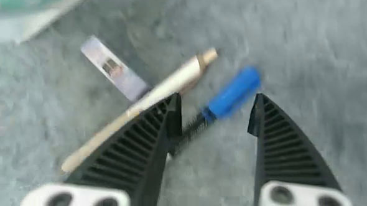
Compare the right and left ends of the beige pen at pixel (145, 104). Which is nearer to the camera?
right

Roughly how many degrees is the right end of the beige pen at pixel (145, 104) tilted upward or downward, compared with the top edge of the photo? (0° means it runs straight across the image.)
up by 36°

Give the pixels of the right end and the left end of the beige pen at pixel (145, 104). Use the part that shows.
(216, 51) and (60, 167)

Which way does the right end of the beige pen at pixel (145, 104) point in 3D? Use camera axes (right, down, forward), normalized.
x=0.80, y=-0.58, z=-0.19

